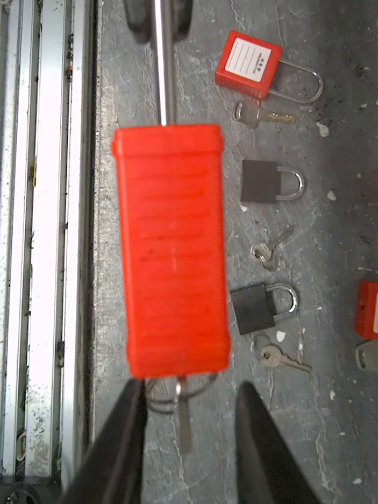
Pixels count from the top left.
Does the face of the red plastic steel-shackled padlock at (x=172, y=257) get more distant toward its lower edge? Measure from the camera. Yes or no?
Yes.
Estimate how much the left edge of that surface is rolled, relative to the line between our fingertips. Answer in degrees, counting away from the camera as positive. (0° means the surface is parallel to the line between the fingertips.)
-3
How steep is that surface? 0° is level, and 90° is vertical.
15°.
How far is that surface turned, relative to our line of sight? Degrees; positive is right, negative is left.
1
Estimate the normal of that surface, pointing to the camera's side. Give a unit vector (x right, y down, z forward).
(0.06, 0.27, -0.96)
